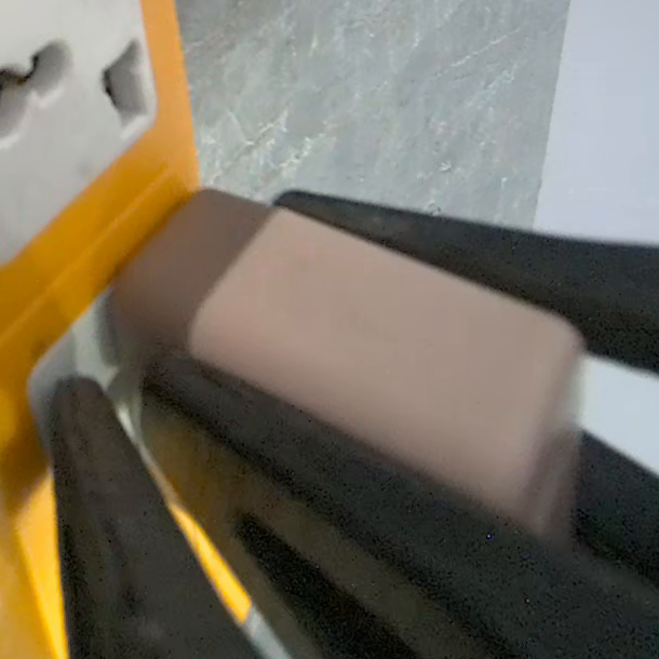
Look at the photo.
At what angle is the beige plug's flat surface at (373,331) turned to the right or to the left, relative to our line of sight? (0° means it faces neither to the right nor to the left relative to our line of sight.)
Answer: 3° right
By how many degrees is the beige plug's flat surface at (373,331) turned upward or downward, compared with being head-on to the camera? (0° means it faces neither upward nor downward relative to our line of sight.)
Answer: 42° up
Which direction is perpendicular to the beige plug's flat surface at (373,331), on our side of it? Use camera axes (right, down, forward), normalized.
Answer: (0.02, -0.66, -0.75)
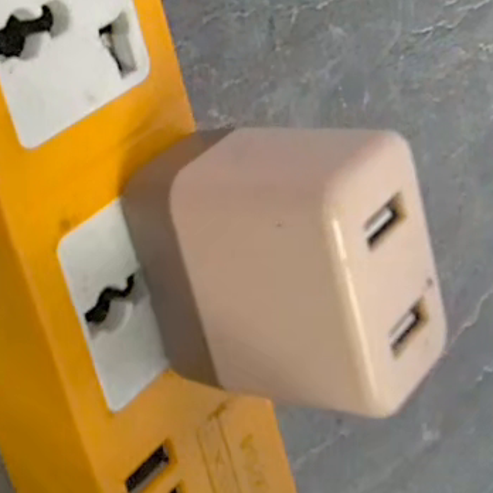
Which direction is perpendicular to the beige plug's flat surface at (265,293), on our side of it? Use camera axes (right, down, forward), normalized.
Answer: (-0.55, 0.46, -0.70)
